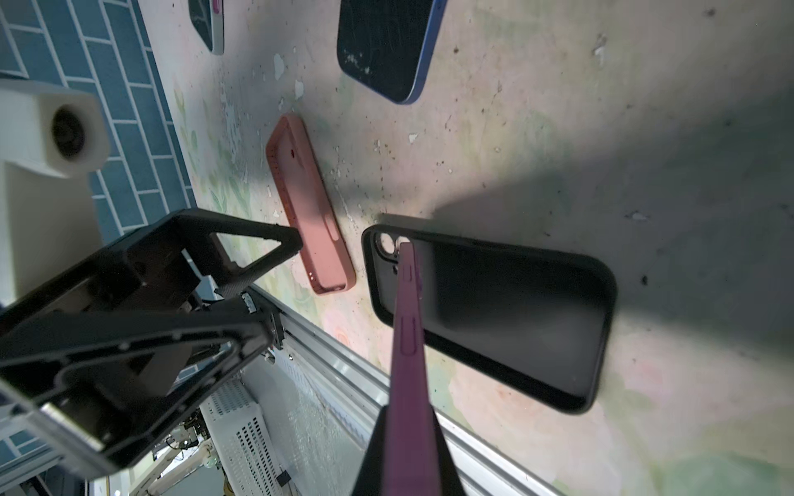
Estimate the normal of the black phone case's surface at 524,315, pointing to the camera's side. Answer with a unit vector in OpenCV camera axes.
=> x=-0.68, y=0.30, z=-0.67
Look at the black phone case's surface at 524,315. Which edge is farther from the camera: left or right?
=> The left edge
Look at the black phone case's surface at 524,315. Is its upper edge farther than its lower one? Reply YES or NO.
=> NO
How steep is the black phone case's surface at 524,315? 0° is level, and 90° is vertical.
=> 3°
